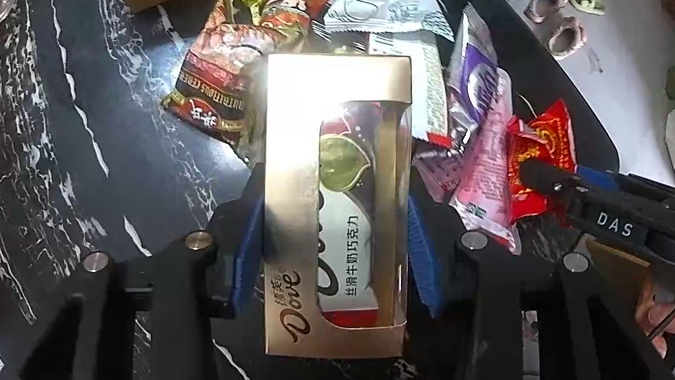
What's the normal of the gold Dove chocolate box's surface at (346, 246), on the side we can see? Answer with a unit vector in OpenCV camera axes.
x=0.01, y=0.13, z=-0.99

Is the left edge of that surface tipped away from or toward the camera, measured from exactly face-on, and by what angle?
2° toward

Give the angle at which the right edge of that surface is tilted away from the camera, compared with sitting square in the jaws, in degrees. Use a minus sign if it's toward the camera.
-1

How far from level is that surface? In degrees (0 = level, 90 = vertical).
12°

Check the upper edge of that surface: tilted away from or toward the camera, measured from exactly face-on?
toward

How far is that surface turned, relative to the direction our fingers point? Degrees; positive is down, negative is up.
-26

